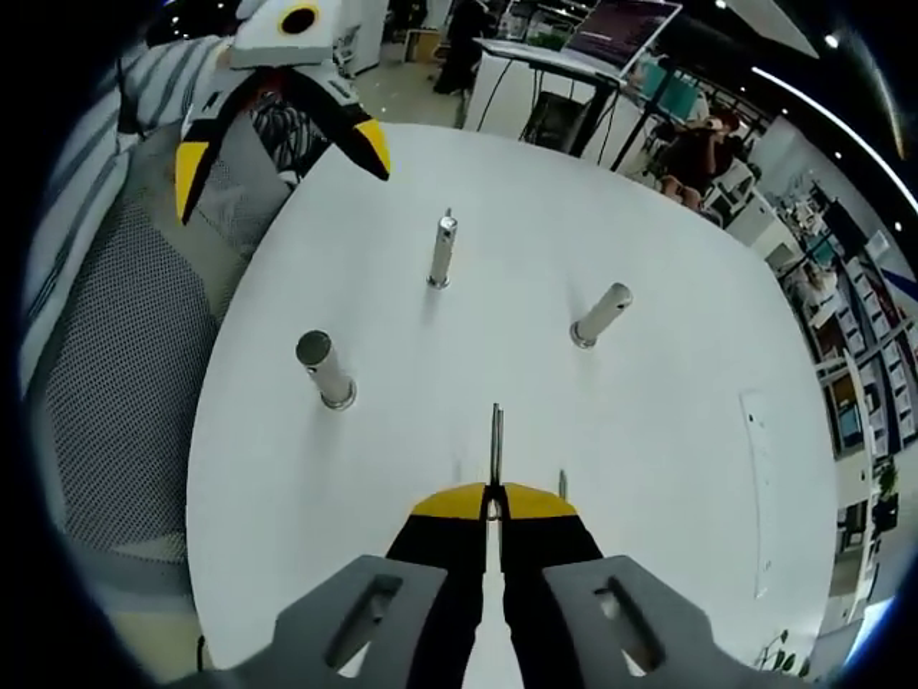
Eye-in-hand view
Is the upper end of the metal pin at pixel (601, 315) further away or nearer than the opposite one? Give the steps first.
Ends: upper (627, 288); lower (574, 342)
Axis, lower to upper (right, down, forward): (0.18, -0.47, -0.86)
Result: nearer
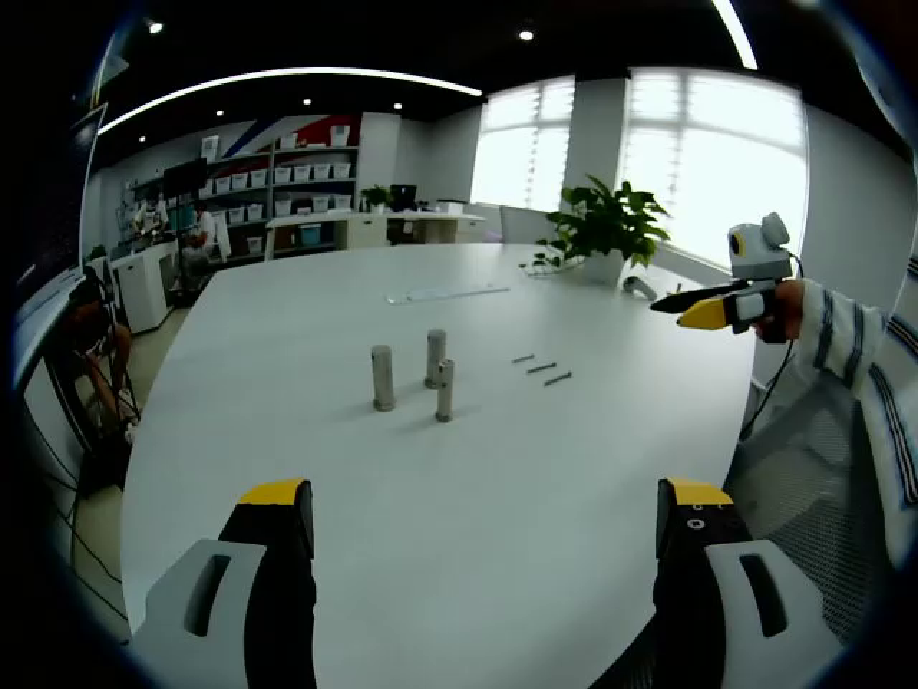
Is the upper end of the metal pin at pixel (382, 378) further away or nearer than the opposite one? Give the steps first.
Ends: upper (381, 345); lower (385, 411)
Axis, lower to upper (right, down, forward): (0.08, -0.90, -0.44)
Result: nearer
